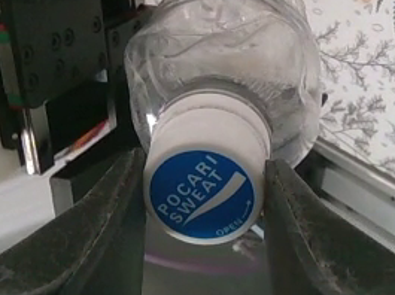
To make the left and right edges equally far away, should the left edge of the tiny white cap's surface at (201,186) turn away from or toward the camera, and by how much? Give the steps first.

Normal (right, down, forward): [-0.12, 0.43, -0.89]
Result: turn it toward the camera by 8 degrees

